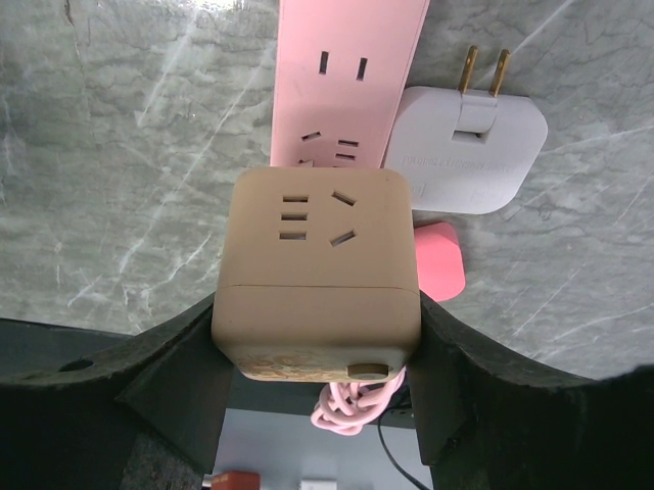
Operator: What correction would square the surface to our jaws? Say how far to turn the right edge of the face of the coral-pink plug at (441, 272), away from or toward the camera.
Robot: 0 deg
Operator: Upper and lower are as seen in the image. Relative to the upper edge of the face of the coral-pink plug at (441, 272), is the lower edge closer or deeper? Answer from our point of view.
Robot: deeper
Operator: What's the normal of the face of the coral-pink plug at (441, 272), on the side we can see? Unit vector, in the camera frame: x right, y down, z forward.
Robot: (-0.01, 0.71, -0.70)
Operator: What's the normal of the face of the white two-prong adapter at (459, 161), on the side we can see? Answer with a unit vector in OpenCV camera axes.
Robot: (0.00, 0.73, -0.69)
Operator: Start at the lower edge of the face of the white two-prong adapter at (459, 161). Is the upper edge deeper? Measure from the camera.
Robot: no
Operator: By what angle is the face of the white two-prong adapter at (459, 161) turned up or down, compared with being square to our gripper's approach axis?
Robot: up by 4 deg
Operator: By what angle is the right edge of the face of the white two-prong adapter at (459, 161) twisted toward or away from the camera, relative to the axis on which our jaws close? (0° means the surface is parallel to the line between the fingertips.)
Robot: away by 1 deg
